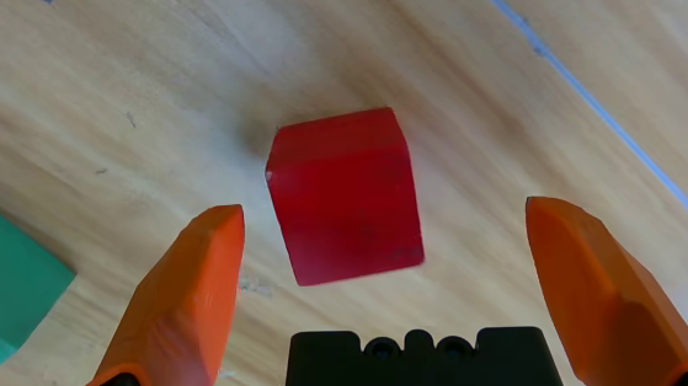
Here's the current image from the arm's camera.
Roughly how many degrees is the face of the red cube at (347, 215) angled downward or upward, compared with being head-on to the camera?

downward by 28 degrees

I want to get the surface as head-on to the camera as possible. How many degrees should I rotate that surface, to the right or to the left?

turn it to the left by 3 degrees

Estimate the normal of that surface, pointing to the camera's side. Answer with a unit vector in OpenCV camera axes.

(0.04, 0.43, -0.90)

